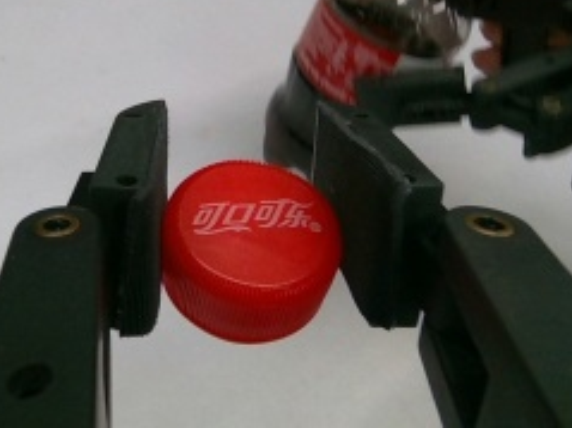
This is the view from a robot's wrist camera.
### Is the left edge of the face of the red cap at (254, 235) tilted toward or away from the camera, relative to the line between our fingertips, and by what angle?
7 degrees toward the camera

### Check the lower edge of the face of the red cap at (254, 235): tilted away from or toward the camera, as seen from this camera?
toward the camera

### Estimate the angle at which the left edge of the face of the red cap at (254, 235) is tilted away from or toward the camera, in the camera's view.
13 degrees toward the camera

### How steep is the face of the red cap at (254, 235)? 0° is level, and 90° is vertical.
8 degrees

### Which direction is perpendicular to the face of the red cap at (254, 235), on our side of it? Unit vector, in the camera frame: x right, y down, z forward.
[0.22, -0.61, -0.76]

